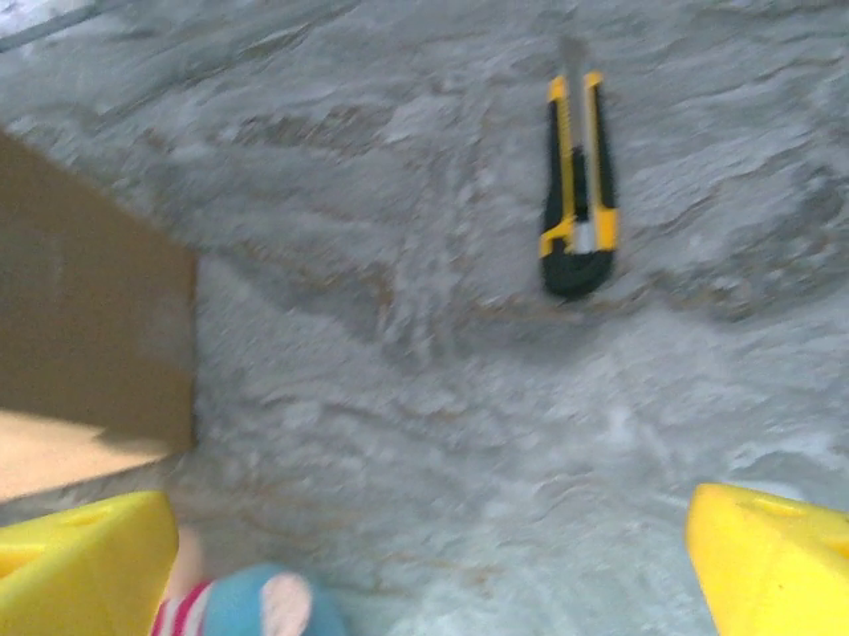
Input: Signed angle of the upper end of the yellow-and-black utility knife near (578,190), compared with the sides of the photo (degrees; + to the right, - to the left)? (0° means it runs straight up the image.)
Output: 1
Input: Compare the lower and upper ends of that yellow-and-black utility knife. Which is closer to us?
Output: lower
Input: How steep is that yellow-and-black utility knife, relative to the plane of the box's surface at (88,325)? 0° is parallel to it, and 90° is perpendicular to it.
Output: 16°
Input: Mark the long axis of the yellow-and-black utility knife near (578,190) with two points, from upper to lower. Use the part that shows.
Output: (580,73) and (577,298)
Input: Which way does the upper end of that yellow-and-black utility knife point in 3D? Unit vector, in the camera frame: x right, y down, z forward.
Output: (0.12, -0.93, 0.36)
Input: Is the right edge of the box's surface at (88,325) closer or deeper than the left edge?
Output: deeper
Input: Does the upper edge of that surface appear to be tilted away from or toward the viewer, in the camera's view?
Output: away
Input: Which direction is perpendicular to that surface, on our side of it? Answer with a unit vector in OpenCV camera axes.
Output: (0.96, -0.22, -0.15)
